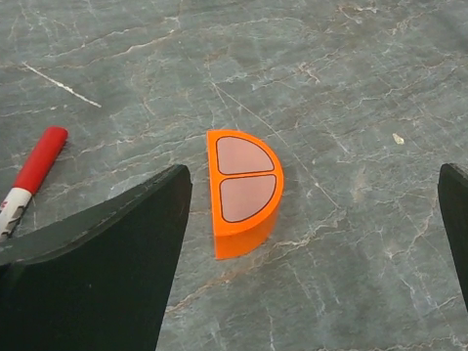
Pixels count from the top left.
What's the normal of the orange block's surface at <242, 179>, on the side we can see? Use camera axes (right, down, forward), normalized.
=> (0.00, -0.53, -0.85)
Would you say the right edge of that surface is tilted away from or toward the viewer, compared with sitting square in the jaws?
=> away from the viewer
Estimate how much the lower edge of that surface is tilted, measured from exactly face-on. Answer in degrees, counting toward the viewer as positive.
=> 31
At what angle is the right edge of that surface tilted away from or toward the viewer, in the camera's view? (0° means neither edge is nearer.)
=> 1° away from the viewer
